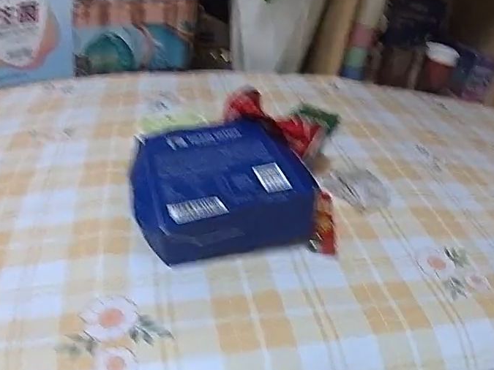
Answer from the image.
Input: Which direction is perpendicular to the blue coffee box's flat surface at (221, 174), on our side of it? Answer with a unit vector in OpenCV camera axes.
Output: (0.03, -0.84, -0.55)
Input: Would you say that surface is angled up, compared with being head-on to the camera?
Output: Yes.
